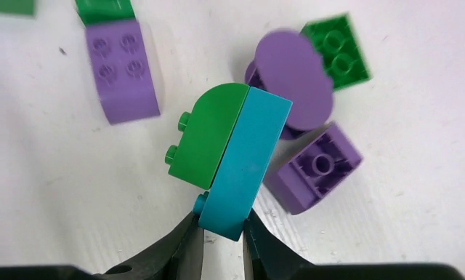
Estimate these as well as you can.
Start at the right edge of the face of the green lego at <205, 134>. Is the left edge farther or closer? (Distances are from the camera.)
farther

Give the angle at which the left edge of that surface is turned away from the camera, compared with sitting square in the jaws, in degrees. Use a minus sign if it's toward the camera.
4

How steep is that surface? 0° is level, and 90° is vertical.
15 degrees

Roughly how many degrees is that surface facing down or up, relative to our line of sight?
6 degrees up

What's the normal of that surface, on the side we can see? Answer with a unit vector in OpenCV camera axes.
[-0.09, -0.09, -0.99]

